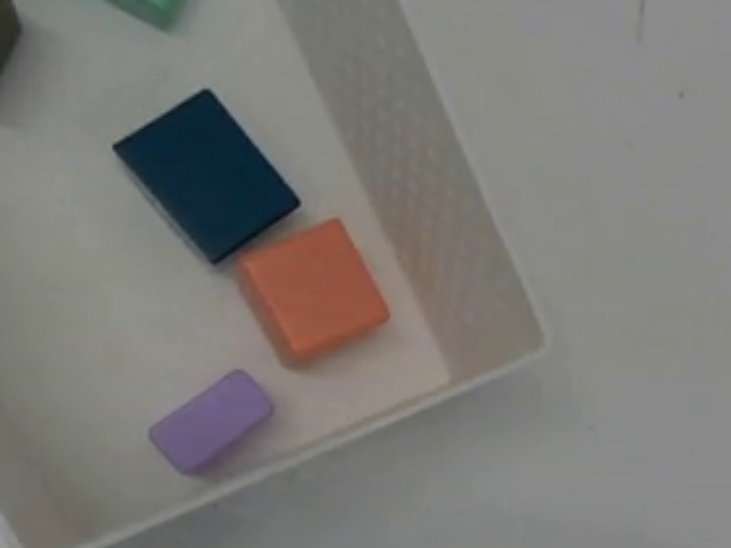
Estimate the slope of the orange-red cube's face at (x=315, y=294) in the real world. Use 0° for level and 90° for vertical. 4°
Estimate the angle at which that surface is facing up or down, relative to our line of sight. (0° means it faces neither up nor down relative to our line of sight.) 10° up
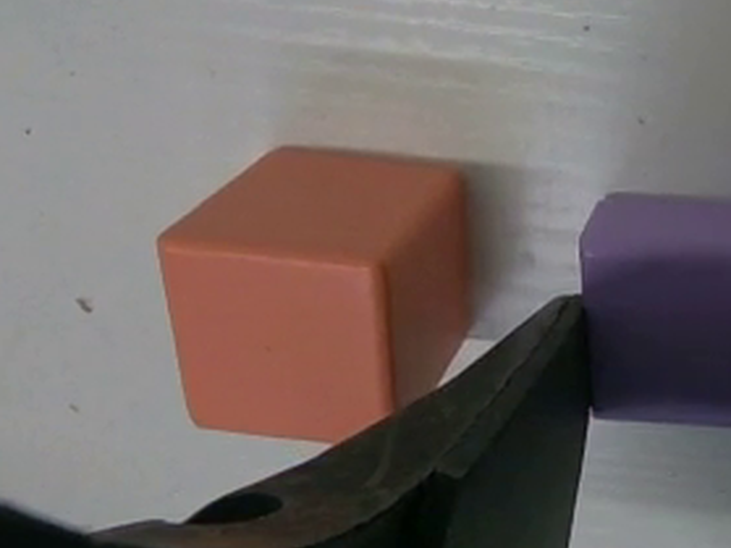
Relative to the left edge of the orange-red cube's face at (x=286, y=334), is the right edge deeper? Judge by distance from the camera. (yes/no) no
